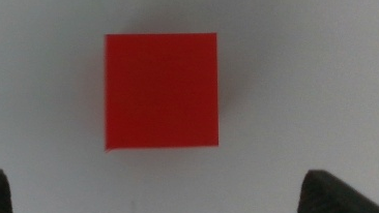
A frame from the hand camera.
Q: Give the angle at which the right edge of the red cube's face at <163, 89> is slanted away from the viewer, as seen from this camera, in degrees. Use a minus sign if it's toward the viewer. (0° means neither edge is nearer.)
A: 6
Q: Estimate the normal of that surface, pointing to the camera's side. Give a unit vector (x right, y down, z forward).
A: x=0.15, y=0.01, z=-0.99
